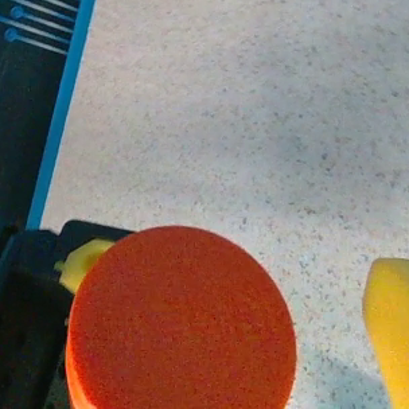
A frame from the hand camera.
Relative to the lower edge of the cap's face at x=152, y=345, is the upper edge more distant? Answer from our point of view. yes
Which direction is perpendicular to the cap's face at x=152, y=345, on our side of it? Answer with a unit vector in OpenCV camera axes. (-0.03, -0.50, -0.87)
